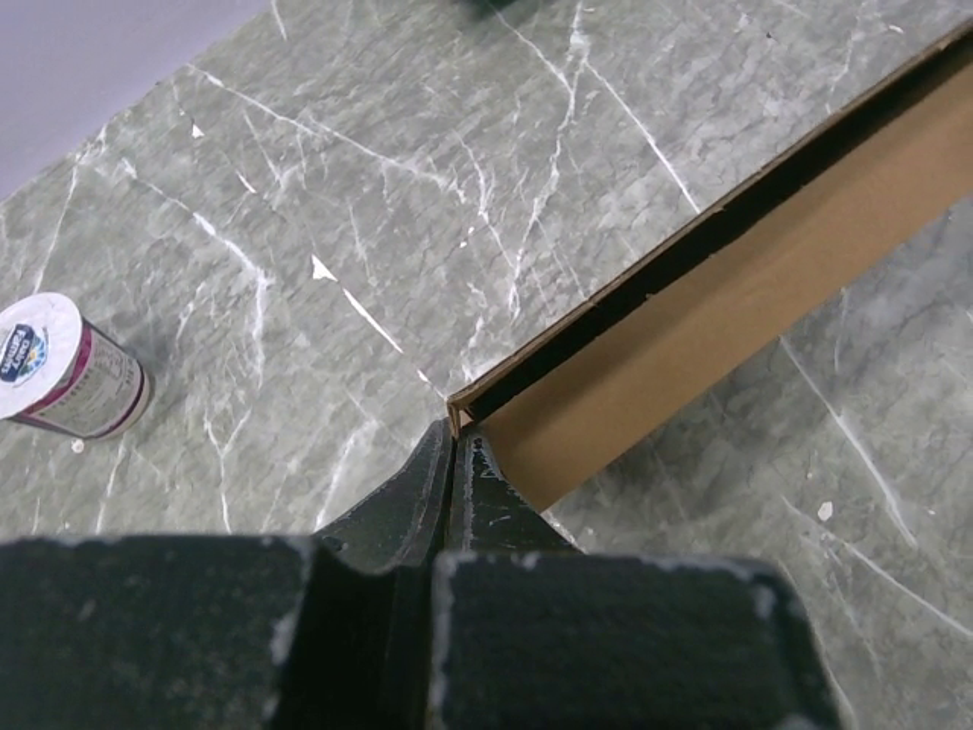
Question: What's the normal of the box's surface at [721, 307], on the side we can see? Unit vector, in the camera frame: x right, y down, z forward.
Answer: [0.07, 0.01, -1.00]

